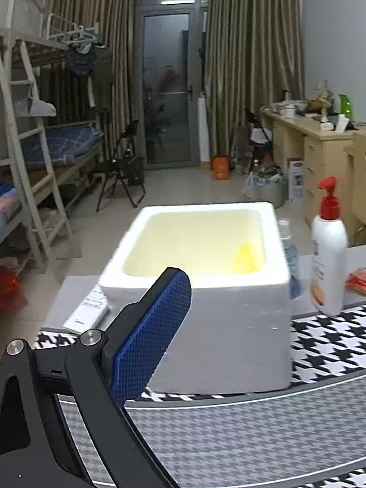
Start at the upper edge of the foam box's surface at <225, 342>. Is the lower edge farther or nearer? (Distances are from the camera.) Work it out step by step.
Normal (right, down, forward): [-0.16, 0.49, -0.85]
Result: farther
